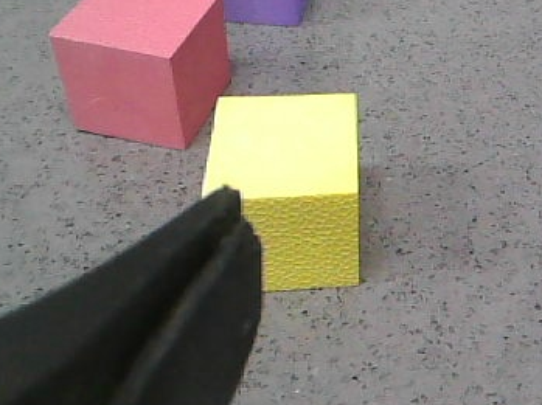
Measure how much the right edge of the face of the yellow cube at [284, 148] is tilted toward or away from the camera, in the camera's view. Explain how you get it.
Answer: Normal (right, down, forward): x=-0.09, y=-0.67, z=-0.74
Result: 6 deg toward
